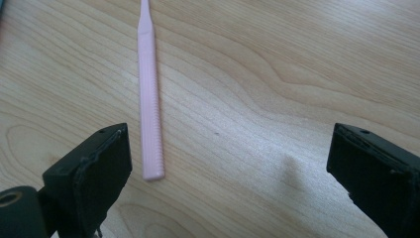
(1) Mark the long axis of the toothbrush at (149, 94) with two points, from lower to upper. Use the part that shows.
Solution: (152, 180) and (145, 0)
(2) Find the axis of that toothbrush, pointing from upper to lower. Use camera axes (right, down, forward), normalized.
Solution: x=0.13, y=0.94, z=-0.30
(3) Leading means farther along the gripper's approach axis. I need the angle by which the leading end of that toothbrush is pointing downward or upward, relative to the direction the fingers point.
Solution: Upward by 54°.
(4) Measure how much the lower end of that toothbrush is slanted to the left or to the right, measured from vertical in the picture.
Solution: To the right by 2°.
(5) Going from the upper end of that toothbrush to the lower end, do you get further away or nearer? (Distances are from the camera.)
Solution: Nearer.
